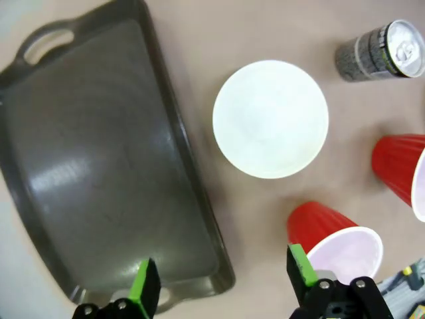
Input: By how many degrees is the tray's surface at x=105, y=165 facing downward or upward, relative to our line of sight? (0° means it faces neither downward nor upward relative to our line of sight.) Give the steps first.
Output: Normal (right, down, forward): [-0.01, 0.22, -0.98]
Result: 16 degrees down
